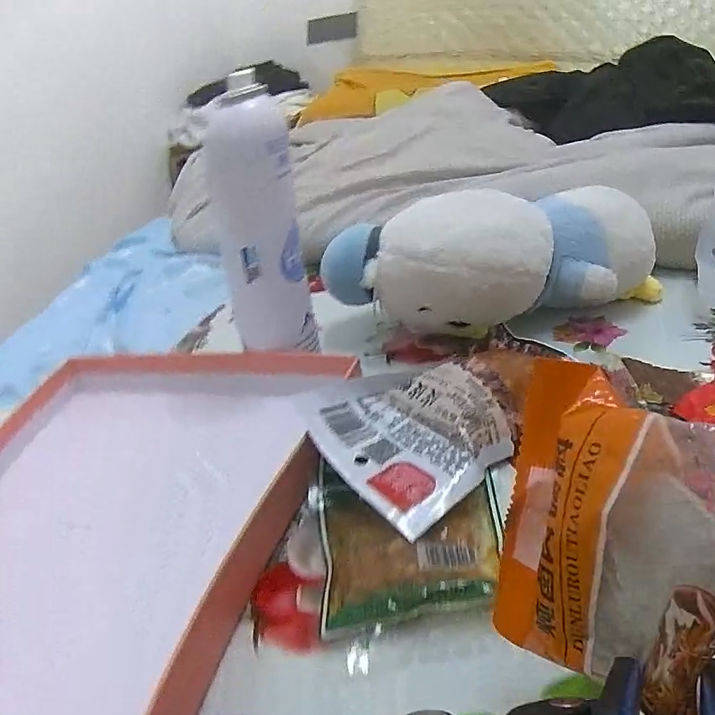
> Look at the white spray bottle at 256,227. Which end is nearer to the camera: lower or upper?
upper
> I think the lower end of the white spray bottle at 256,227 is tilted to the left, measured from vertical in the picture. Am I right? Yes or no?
no
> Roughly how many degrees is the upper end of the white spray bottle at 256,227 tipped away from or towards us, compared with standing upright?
1° away
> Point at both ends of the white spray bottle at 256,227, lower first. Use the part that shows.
285,362 and 239,91
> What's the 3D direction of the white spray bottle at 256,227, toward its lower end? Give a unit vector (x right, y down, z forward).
[0.20, 0.87, 0.46]
